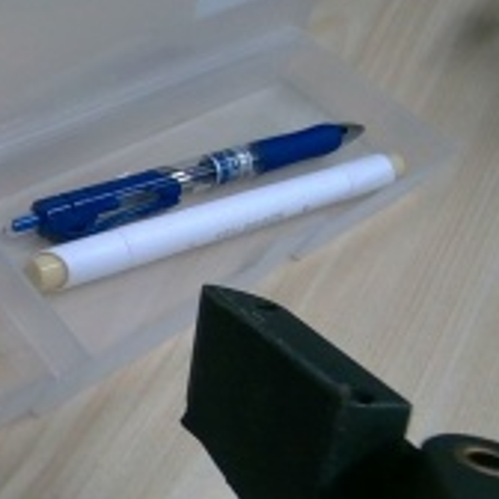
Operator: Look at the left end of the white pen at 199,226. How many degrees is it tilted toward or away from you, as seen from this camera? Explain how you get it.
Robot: Ends: left 28,276; right 403,165
Axis, right to left (right, down, forward): [-0.73, 0.24, -0.64]
Result: 40 degrees toward.
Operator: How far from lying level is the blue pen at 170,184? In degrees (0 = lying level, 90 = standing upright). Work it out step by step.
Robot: Ends: left 8,235; right 360,125
Axis, right to left (right, down, forward): [-0.70, 0.27, -0.66]
Up: [0.42, -0.61, -0.68]
Result: 0 degrees.
